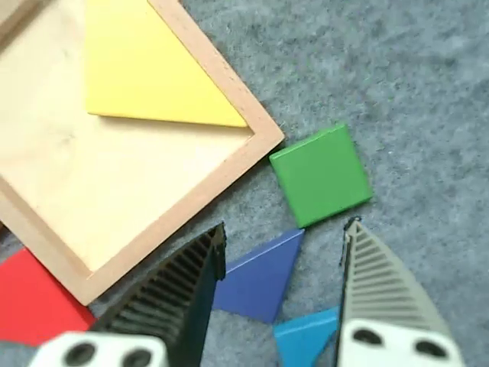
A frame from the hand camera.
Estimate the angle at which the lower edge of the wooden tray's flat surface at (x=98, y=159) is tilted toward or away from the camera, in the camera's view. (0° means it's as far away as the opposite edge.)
6 deg away.
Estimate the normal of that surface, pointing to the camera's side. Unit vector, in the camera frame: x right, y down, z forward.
[0.00, 0.16, -0.99]
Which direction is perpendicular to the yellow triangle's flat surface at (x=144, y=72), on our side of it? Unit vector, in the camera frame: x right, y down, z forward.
[-0.03, 0.16, -0.99]
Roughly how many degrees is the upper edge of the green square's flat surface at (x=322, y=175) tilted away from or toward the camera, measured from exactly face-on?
7 deg toward.
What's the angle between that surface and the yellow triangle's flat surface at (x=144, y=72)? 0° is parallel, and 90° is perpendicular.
1 deg.
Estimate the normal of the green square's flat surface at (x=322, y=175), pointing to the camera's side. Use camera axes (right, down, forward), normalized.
[-0.04, 0.14, -0.99]
